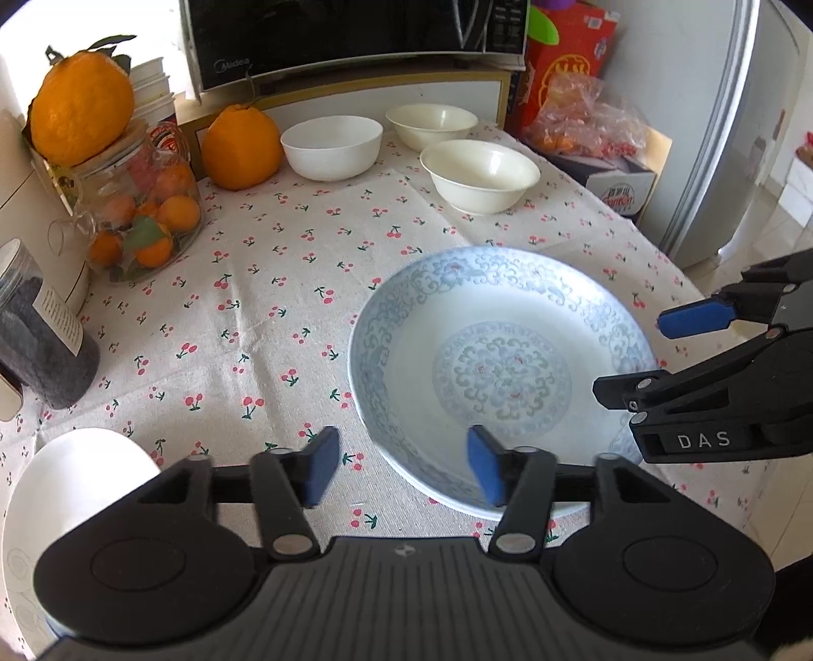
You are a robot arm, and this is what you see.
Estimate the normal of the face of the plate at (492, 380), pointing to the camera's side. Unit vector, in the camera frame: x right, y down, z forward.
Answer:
x=-0.02, y=-0.64, z=-0.77
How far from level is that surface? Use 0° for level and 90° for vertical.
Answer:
3 degrees
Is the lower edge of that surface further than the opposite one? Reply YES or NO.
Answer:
NO
